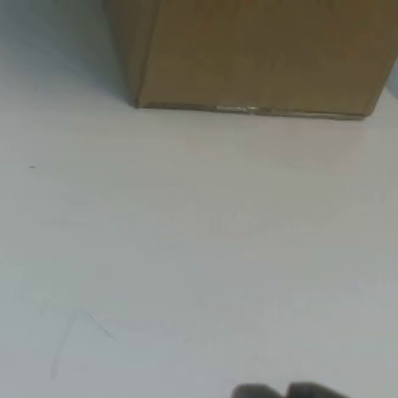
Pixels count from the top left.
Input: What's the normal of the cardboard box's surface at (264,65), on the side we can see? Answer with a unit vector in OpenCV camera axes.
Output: [0.15, 0.58, -0.80]
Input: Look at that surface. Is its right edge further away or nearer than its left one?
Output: Further away
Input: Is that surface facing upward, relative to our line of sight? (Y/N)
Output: N
